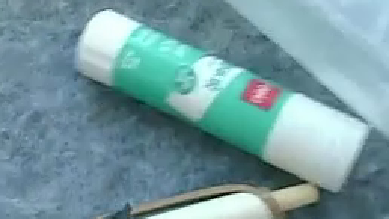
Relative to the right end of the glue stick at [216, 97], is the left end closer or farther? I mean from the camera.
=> Farther
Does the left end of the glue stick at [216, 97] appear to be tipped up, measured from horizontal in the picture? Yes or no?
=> Yes
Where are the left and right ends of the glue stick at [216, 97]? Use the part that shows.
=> [83, 30] and [352, 165]
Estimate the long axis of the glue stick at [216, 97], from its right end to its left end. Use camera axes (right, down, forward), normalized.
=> [-0.87, -0.45, 0.20]
